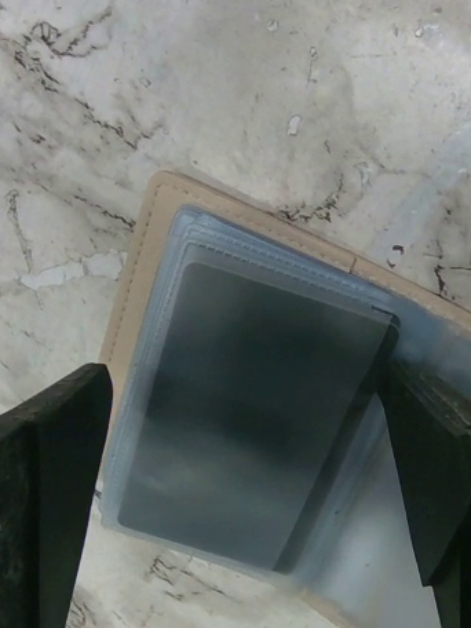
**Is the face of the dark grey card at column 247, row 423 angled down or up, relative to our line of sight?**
Down.

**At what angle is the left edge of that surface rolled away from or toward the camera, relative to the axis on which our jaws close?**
Away from the camera by 14°.

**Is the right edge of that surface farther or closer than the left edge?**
Closer.

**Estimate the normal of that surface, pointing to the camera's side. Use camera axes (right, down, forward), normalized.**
x=-0.29, y=0.31, z=-0.91

